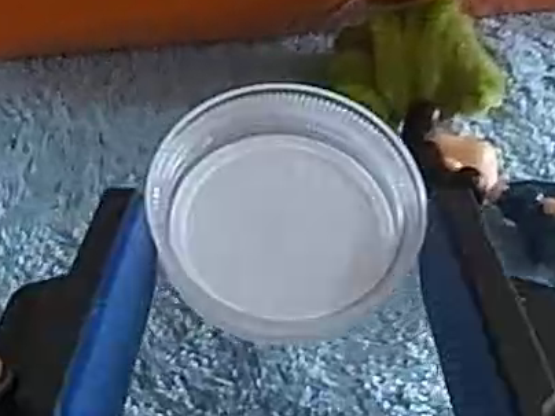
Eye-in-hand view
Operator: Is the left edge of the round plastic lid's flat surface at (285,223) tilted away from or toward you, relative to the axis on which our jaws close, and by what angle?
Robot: 5 degrees toward me
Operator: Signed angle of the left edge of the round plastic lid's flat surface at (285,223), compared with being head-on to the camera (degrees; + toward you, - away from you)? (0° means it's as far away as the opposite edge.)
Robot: 6
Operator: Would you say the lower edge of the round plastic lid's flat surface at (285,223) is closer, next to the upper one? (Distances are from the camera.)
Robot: yes
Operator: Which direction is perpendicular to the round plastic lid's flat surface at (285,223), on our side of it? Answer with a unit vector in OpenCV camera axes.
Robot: [0.10, -0.32, -0.94]
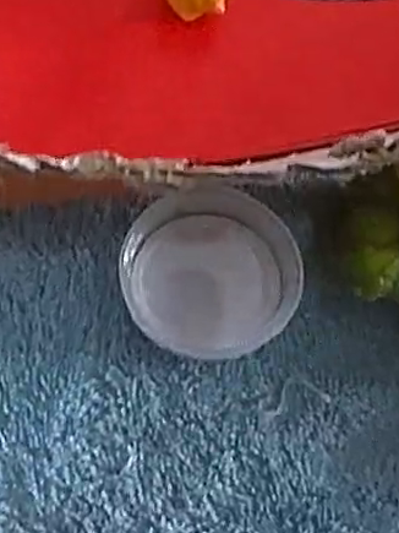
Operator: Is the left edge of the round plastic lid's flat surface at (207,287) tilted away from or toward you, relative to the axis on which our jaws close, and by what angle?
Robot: 1 degree toward me
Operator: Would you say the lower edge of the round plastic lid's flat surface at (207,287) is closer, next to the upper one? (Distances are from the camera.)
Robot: yes
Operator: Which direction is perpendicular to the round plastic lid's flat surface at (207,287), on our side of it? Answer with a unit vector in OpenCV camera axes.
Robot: [0.04, -0.31, -0.95]
